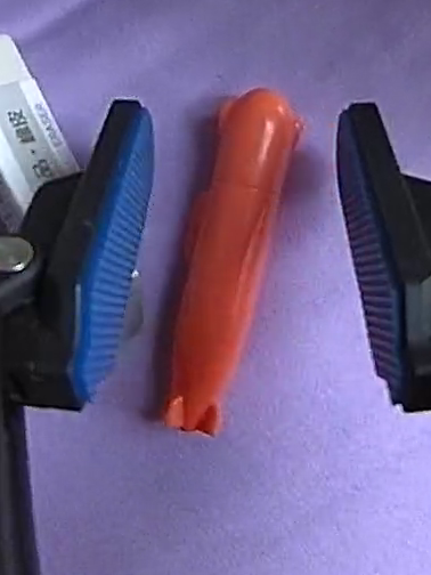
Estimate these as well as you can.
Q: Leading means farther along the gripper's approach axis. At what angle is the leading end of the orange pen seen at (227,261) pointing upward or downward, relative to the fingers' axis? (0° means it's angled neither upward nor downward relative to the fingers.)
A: up by 50°
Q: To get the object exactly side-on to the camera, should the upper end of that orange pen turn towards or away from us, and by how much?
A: turn it away from us by 2°
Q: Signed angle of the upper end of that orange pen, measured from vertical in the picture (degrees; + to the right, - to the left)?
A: 14
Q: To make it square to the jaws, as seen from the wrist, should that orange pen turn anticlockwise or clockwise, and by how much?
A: turn it anticlockwise by 17°
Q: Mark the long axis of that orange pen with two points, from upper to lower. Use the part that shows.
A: (269,89) and (183,431)
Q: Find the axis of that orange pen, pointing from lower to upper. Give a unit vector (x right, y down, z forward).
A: x=0.24, y=-0.97, z=-0.07
